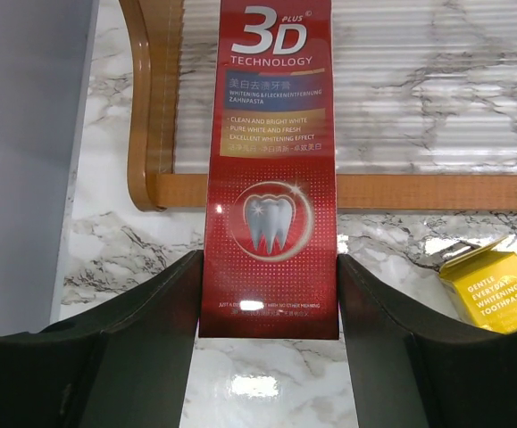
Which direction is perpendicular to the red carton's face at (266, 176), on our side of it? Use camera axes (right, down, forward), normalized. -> (-0.08, -0.25, -0.97)
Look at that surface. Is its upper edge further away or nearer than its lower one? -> Further away
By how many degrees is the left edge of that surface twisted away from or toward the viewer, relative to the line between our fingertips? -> 0°
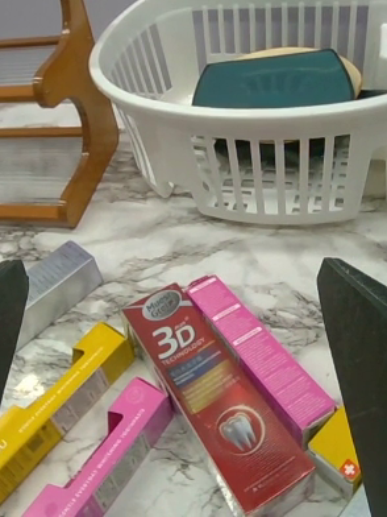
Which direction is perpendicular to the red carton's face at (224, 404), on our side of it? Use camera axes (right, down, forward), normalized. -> (-0.13, -0.70, -0.70)
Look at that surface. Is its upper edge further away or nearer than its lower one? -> Further away
